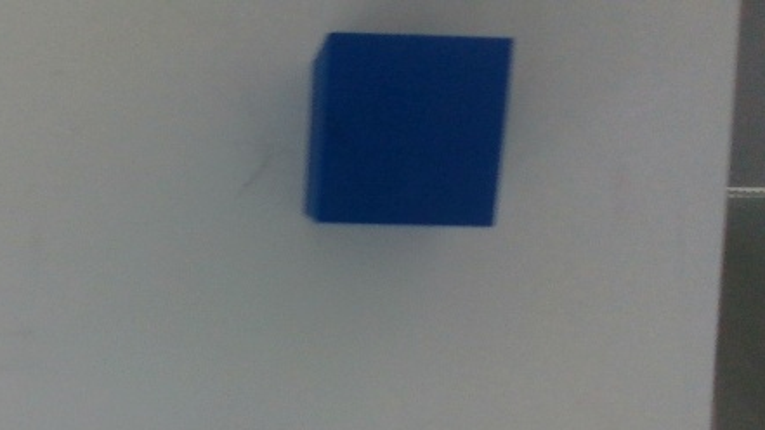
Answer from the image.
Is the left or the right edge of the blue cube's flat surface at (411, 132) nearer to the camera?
Left
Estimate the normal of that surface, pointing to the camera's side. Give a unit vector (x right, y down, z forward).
[0.14, 0.03, -0.99]
